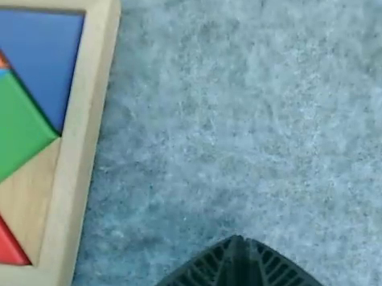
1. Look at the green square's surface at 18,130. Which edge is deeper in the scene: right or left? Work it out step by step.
Normal (right, down, forward): [-0.23, -0.23, -0.95]
Result: Left.
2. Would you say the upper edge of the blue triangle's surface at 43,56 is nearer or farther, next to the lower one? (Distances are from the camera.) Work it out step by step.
Normal (right, down, forward): [-0.25, -0.25, -0.94]
Result: Farther.
